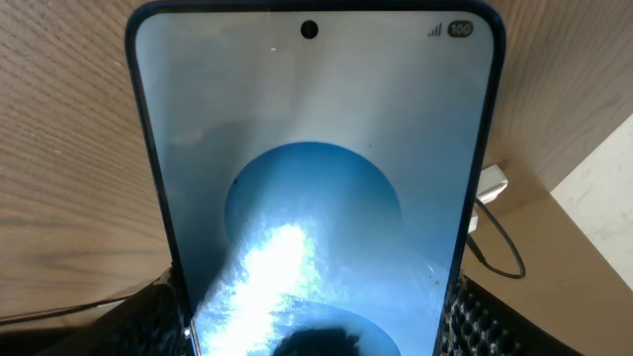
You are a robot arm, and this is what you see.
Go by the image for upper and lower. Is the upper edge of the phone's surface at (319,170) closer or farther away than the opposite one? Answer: Closer.
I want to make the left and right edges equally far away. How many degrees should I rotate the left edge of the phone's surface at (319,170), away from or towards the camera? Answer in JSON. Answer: {"turn": "towards", "degrees": 2}
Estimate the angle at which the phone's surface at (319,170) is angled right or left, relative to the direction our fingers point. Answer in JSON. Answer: {"direction": "left", "degrees": 2}
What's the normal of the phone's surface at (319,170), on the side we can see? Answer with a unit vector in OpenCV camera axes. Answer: [-0.04, 0.38, -0.92]
